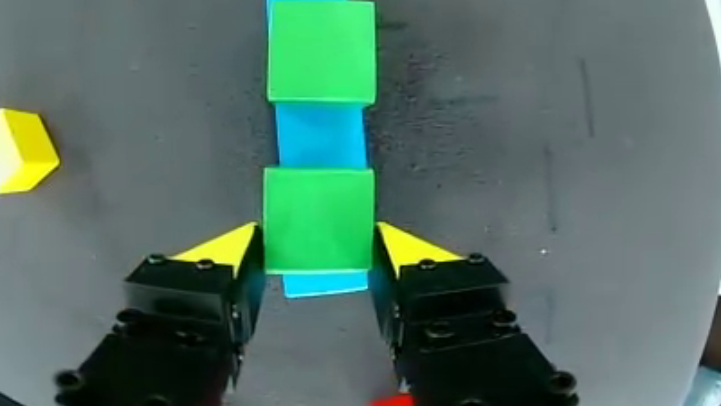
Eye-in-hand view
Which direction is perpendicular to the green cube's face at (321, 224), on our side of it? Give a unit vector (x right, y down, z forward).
x=0.14, y=0.04, z=-0.99
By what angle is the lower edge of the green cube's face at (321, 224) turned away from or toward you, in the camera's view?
away by 5 degrees
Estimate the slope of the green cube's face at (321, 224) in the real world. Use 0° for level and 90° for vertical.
6 degrees
